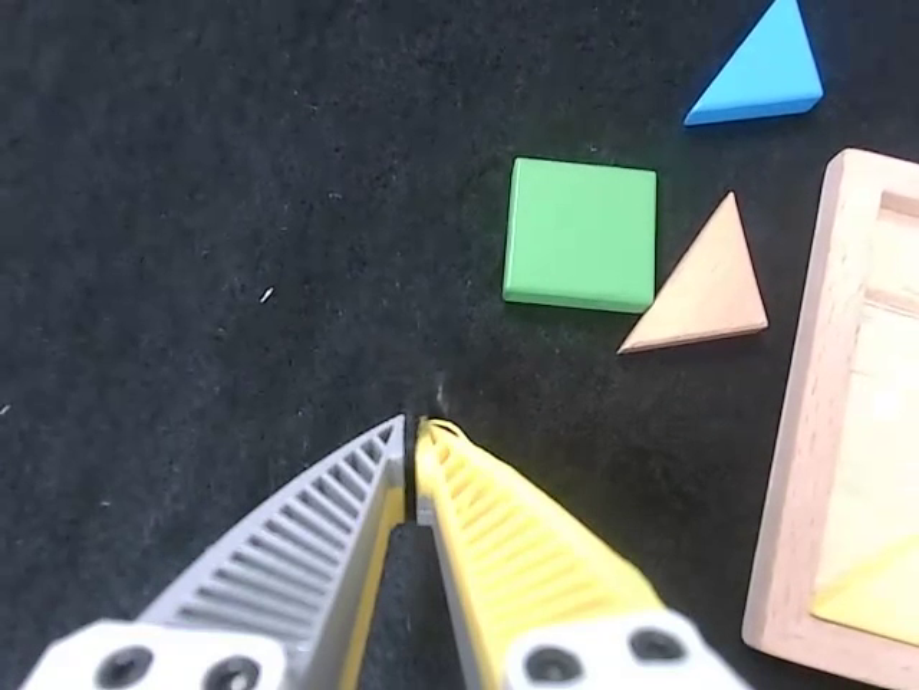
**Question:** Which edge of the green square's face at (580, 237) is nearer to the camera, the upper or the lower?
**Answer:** lower

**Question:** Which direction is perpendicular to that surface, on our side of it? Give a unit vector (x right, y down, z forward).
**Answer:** x=0.03, y=-0.20, z=-0.98

